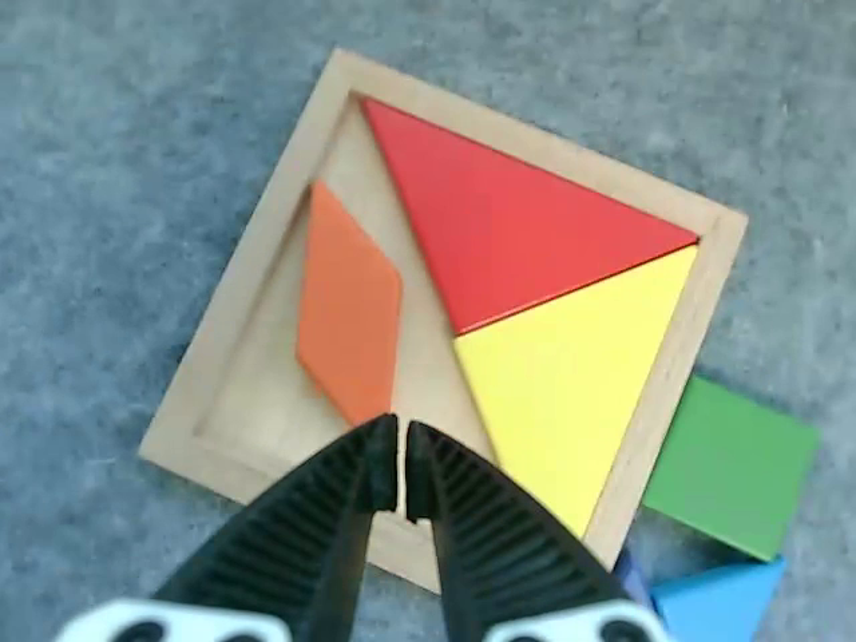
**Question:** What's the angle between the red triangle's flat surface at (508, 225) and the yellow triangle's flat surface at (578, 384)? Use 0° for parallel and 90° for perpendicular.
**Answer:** 2 deg

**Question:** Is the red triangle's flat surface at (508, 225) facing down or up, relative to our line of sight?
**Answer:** up

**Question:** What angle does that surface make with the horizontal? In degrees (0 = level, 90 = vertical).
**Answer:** 1 deg

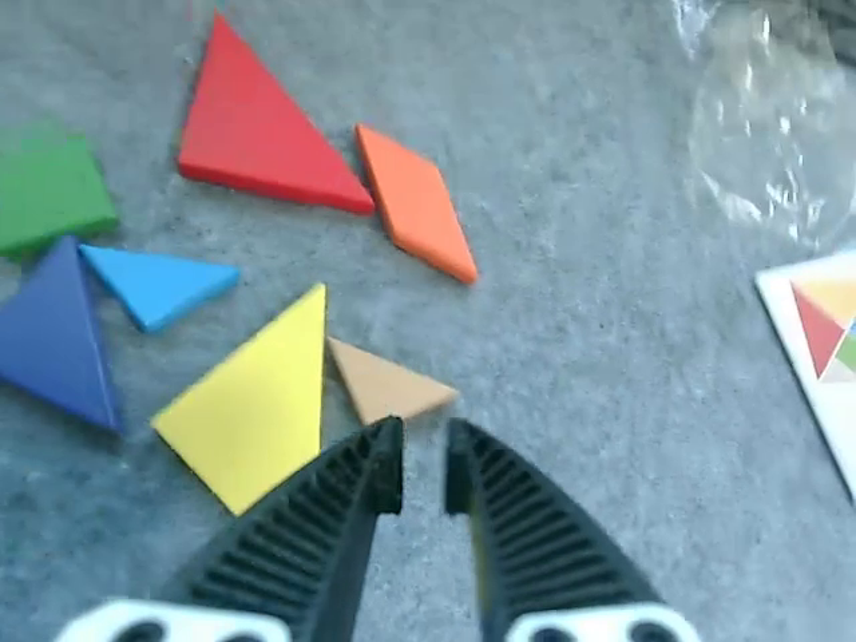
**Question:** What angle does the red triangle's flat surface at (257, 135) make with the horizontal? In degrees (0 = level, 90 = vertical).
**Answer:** 0 deg

